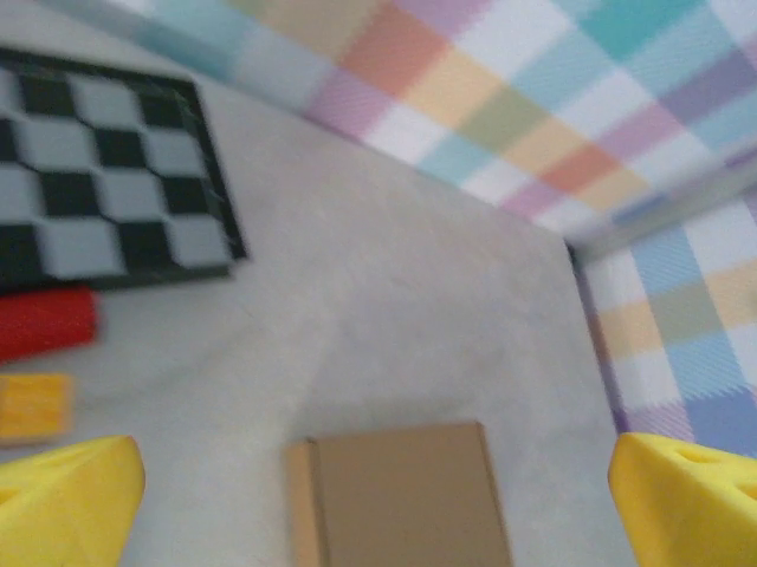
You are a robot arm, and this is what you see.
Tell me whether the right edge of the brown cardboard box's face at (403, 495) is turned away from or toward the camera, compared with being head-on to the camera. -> away
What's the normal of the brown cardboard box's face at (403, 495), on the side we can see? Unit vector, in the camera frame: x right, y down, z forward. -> (0.59, -0.39, -0.70)
